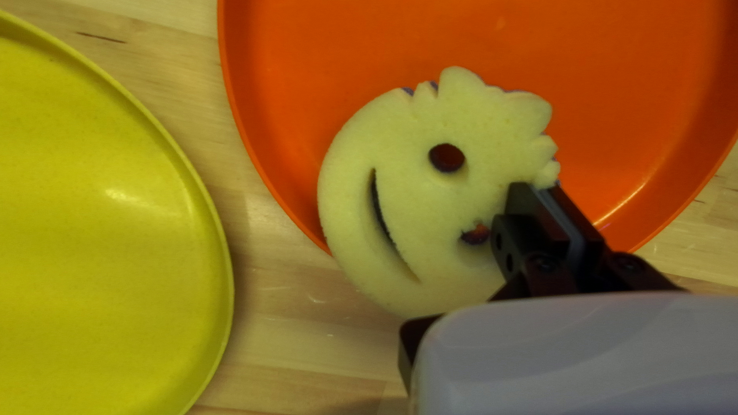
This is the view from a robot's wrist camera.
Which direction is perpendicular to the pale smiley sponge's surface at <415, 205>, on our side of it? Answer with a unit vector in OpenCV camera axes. (-0.28, 0.32, -0.90)
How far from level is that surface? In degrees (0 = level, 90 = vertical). 22 degrees
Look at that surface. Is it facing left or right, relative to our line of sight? left
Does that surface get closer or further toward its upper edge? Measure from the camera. closer
